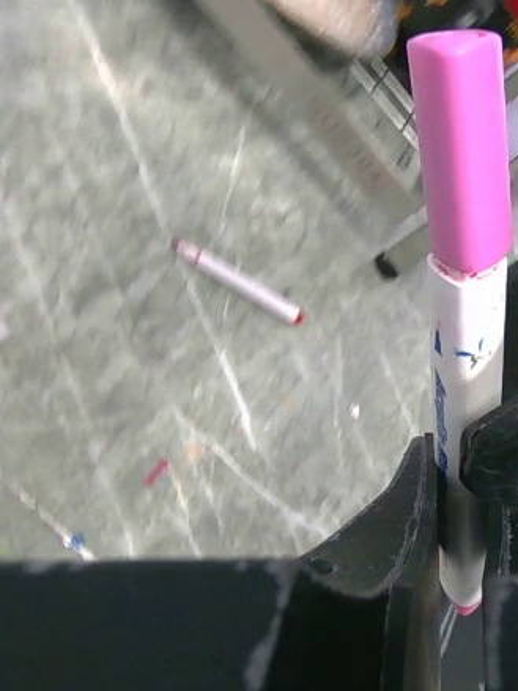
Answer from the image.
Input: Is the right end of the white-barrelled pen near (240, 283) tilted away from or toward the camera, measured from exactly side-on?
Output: away
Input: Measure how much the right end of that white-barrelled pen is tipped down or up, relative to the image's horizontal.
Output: 31° down
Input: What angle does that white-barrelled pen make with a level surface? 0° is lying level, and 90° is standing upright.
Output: 2°
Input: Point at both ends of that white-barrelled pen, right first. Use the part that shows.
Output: (303, 320) and (172, 242)
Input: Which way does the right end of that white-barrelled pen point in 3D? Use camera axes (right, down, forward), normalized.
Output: [0.83, 0.46, 0.32]
